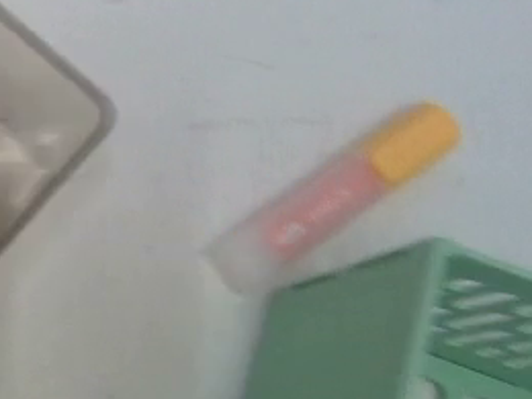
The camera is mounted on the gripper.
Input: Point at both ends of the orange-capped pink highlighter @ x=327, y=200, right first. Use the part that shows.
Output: x=451, y=115 and x=219, y=273
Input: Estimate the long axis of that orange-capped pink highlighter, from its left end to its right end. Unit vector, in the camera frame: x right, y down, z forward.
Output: (0.73, -0.53, 0.44)
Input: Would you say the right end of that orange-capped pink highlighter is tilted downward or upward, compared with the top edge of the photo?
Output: up
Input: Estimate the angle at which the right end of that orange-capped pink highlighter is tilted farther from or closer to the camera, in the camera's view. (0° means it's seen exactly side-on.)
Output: farther by 29°
